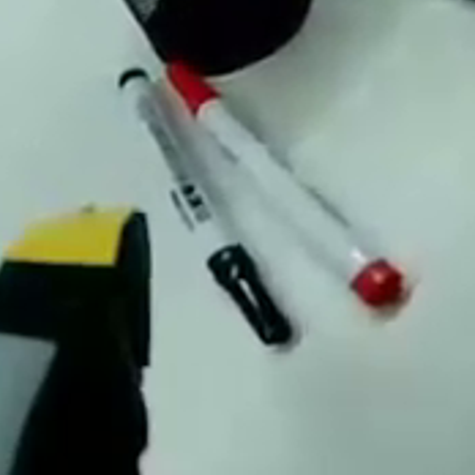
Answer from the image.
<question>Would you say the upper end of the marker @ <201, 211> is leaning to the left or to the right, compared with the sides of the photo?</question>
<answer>left</answer>
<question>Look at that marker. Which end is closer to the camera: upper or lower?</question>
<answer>lower</answer>
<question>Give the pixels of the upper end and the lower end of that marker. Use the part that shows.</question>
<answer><132, 68> and <281, 347></answer>
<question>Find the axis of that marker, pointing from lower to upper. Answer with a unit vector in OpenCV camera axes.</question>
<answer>[-0.42, -0.76, 0.50]</answer>
